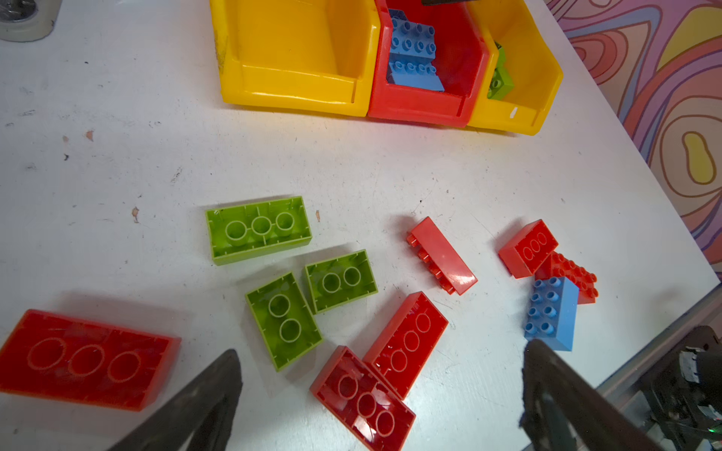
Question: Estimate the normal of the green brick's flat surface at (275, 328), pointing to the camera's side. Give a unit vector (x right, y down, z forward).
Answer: x=0.35, y=-0.33, z=-0.88

